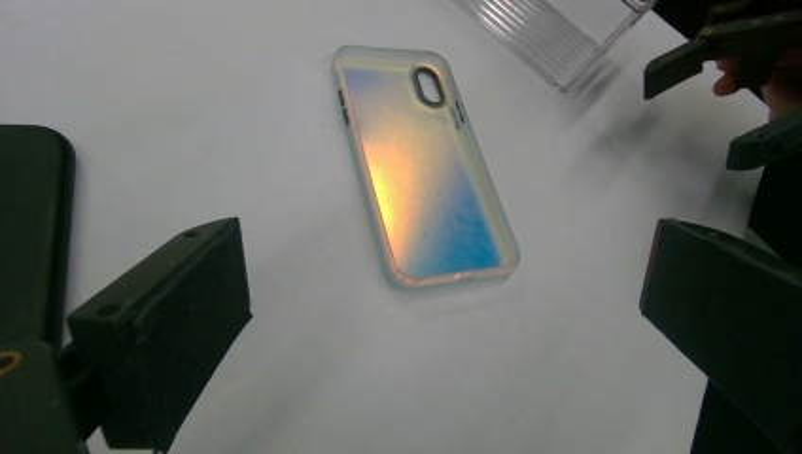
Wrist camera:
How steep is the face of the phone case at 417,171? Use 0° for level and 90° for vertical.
1°
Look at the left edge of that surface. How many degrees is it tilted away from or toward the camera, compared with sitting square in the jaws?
toward the camera by 18°
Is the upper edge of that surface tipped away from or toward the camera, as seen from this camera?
away from the camera
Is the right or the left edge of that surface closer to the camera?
the left edge
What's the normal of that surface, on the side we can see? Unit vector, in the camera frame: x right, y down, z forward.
(0.31, -0.44, -0.84)
